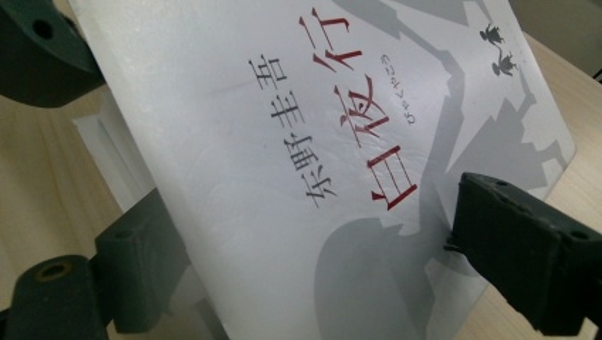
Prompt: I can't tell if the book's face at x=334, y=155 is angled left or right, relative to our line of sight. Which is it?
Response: right

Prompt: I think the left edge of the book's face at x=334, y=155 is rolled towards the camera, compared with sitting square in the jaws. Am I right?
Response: yes

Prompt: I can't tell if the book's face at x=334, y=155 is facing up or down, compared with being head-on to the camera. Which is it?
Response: up

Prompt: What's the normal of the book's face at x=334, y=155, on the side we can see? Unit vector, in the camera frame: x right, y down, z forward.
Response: x=0.50, y=-0.18, z=-0.85

